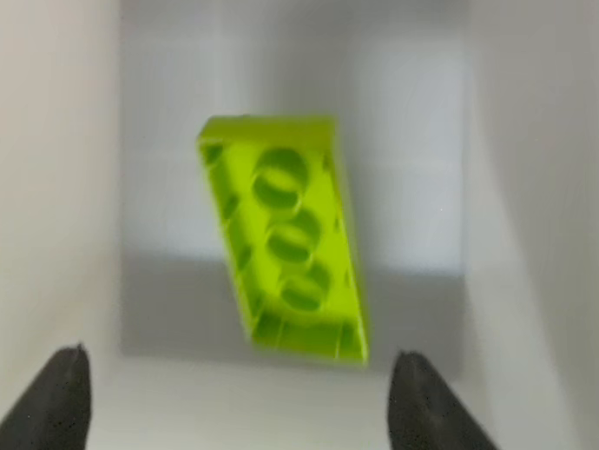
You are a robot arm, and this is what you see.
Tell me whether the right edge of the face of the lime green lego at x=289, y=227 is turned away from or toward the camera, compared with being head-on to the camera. Toward the camera.
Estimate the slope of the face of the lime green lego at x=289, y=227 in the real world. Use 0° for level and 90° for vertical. 19°.
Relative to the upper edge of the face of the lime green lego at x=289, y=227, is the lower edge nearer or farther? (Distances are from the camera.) Farther.
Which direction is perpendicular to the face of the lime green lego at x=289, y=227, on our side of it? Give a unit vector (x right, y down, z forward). [-0.11, 0.59, -0.80]
